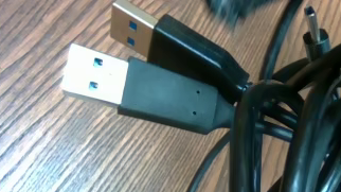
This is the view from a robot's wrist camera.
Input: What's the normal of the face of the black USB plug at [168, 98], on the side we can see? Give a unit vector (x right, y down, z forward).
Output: x=0.34, y=-0.14, z=-0.93
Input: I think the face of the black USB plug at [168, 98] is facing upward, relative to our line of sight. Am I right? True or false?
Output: True
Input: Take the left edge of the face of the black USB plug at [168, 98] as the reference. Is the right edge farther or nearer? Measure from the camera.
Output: Farther
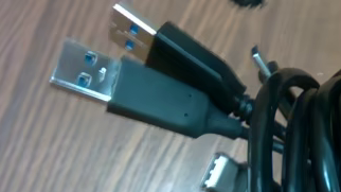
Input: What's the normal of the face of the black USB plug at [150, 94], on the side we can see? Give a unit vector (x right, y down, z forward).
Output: x=0.34, y=-0.24, z=-0.91
